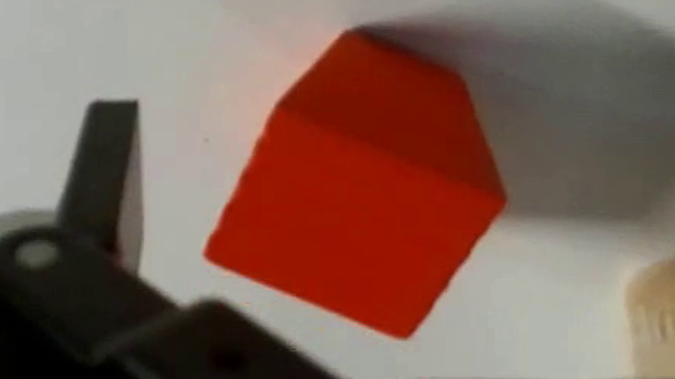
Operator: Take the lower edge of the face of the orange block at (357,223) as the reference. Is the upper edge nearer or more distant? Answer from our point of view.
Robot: Nearer.
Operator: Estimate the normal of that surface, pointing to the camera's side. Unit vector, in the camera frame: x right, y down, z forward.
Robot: [-0.13, 0.63, -0.77]
